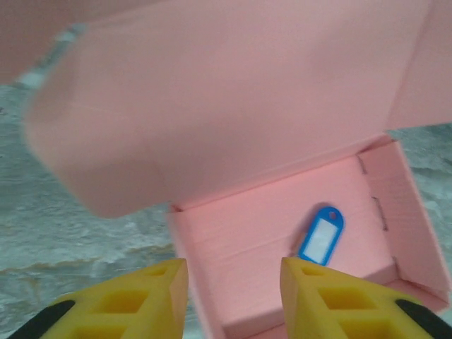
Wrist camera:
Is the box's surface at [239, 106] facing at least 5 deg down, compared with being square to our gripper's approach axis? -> yes
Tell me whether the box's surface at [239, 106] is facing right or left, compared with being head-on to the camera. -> right
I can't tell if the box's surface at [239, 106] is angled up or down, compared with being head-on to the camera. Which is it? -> down
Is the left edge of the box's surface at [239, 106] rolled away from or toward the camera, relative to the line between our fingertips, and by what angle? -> toward by 19 deg
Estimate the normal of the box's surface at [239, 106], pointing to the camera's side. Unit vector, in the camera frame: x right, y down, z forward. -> [0.31, 0.70, -0.65]
